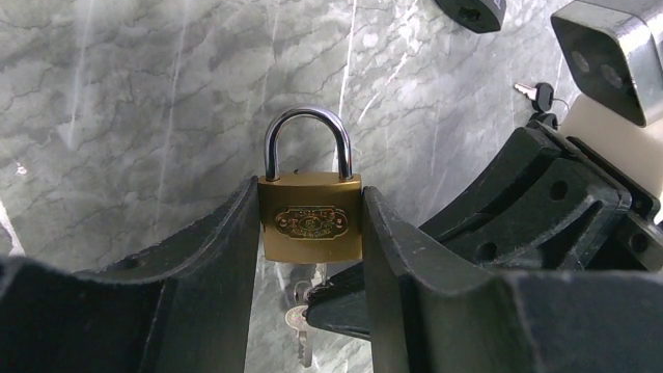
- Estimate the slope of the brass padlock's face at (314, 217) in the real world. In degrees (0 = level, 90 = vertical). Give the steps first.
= Normal (right, down, forward): x=-0.02, y=0.45, z=-0.89
Up: x=0.63, y=0.24, z=-0.74
Result: 41 deg.
